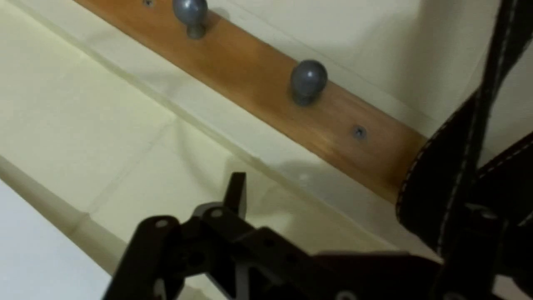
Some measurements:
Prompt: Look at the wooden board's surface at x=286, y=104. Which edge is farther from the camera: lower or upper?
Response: The upper edge.

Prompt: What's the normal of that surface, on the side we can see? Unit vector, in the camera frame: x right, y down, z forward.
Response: [-0.05, -0.26, -0.97]

